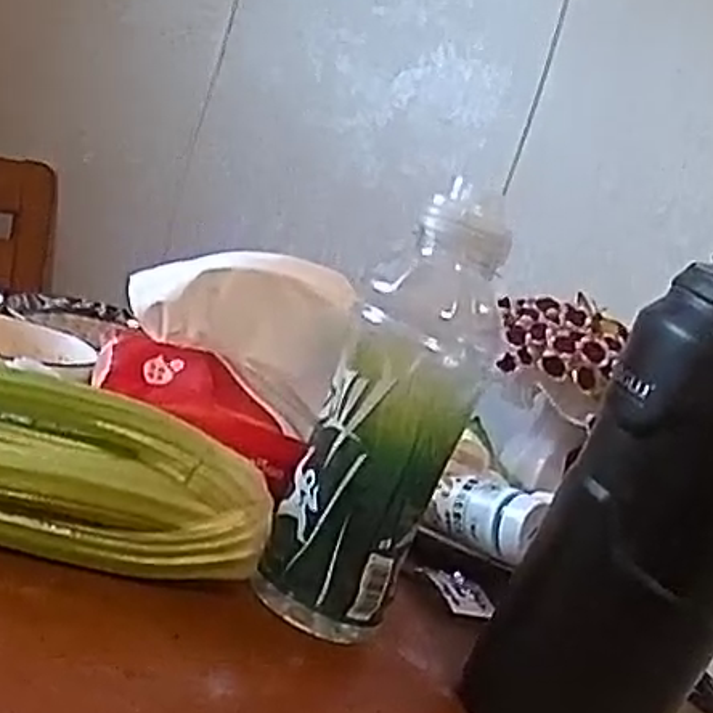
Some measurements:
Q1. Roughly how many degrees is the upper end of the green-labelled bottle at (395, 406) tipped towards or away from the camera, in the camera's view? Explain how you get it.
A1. Ends: upper (477, 188); lower (299, 626)
Axis, lower to upper (right, down, forward): [0.39, -0.92, -0.05]
Result: Towards the camera by 5 degrees.

